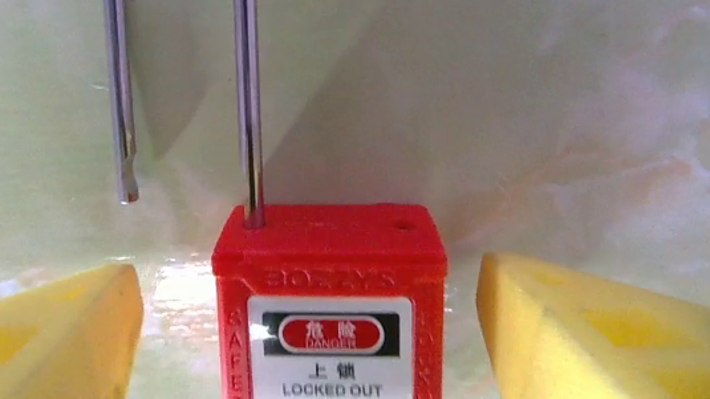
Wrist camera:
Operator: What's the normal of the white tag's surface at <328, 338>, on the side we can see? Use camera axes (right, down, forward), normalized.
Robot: x=0.03, y=0.38, z=-0.92
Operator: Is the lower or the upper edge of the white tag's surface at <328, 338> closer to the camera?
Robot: the upper edge
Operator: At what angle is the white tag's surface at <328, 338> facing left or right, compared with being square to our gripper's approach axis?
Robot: 4° left
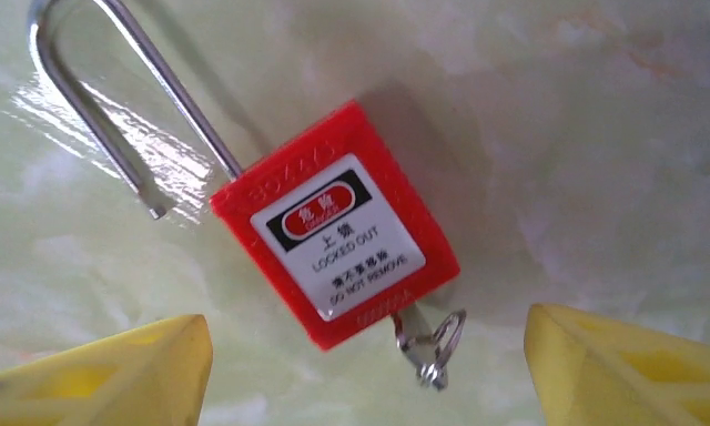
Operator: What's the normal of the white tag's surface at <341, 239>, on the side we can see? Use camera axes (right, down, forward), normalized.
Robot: x=0.01, y=0.34, z=-0.94
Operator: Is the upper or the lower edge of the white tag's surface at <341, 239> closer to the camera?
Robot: the upper edge
